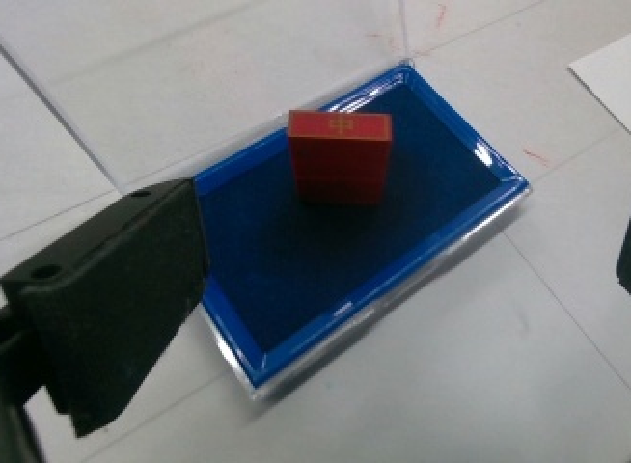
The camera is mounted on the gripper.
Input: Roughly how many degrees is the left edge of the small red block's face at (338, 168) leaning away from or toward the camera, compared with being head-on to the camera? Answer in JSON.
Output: {"direction": "away", "degrees": 6}
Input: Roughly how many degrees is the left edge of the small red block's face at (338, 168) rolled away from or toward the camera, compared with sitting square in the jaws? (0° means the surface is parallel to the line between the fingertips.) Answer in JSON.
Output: {"direction": "none", "degrees": 0}
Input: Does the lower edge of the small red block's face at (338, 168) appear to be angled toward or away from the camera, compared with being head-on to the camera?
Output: Away.
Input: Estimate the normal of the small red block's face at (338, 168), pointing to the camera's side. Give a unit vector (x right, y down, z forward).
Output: [-0.07, 0.91, -0.42]
